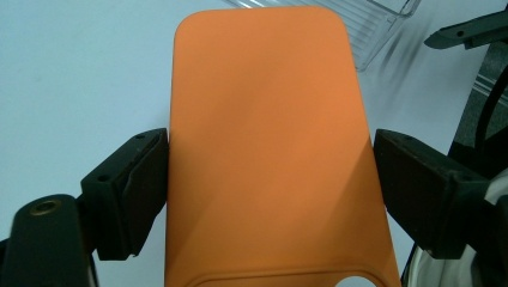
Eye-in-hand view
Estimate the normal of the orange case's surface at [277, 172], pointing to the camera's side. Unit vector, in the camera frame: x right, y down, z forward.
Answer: x=0.03, y=-0.25, z=-0.97
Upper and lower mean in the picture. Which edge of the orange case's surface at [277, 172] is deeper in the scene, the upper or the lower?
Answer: upper
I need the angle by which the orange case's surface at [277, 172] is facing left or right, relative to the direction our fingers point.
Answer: 2° right
